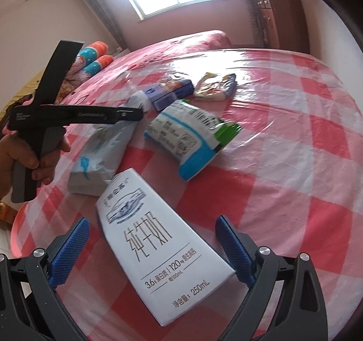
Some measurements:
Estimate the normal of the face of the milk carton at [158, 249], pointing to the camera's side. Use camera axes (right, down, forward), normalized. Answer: x=-0.34, y=-0.58, z=-0.74
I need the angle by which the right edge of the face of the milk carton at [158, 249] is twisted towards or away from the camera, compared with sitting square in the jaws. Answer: 28° towards
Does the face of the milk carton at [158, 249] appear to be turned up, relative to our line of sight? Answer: yes
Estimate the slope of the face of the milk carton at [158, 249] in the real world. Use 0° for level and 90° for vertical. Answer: 5°
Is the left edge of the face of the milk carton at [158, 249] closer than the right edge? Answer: no
